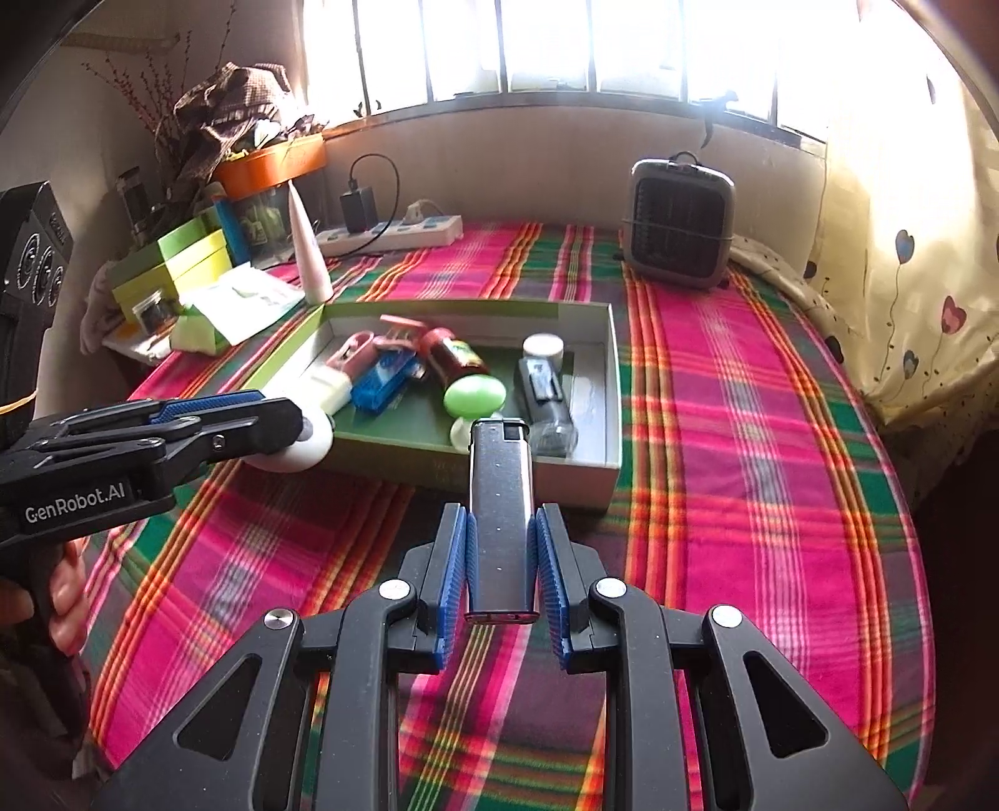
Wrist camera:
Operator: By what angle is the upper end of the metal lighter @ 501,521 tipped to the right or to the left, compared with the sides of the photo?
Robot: 0°
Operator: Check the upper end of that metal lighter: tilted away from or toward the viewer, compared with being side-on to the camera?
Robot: away
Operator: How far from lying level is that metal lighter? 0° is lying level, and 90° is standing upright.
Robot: 2°
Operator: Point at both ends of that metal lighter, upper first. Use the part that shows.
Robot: 500,418 and 500,624
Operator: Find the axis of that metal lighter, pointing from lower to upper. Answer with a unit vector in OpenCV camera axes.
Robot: [0.00, -0.70, 0.72]
